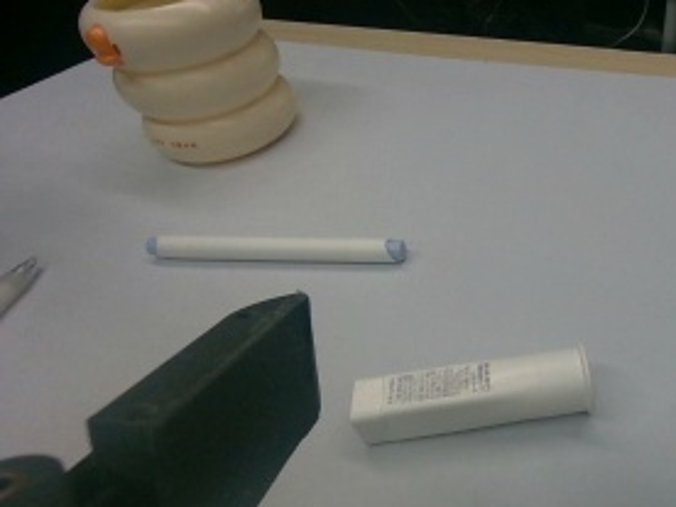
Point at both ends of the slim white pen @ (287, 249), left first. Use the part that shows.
(148, 247) and (405, 252)
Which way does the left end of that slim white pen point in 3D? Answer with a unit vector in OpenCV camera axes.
(-0.89, -0.01, 0.45)
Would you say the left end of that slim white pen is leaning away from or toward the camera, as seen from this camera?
Away.
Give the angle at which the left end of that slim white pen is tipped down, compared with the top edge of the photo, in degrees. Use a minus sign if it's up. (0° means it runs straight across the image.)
-1
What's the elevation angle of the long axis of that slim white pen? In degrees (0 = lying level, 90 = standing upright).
0 degrees.
